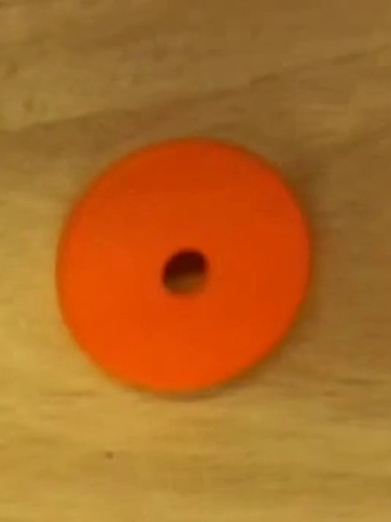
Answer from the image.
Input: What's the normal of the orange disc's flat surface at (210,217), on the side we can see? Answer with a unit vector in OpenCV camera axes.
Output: x=0.13, y=0.13, z=-0.98
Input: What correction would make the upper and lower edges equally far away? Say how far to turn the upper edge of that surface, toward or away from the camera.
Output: Turn it 5 degrees away from the camera
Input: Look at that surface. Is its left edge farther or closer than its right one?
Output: Closer
